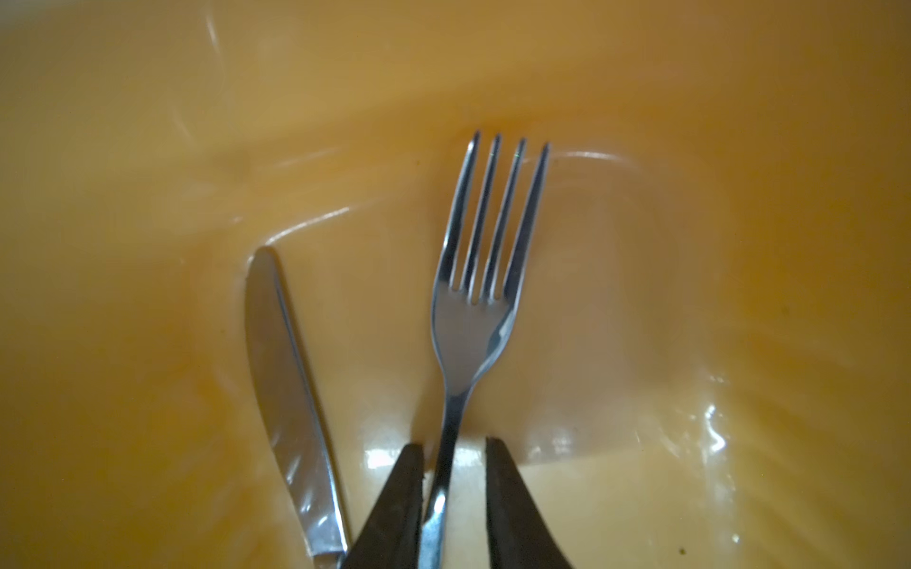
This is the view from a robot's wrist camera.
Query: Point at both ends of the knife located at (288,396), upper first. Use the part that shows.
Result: (252,248) and (330,568)
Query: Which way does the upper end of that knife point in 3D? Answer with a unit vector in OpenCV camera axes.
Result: [-0.14, -0.97, -0.21]
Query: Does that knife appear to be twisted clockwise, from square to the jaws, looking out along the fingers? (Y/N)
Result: N
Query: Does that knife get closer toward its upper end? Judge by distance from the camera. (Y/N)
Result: Y
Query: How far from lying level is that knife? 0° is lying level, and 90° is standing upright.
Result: 1 degree
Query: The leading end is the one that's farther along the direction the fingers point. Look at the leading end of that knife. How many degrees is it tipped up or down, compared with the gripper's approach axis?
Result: 74 degrees up
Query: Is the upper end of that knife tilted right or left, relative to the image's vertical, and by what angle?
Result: 14 degrees left
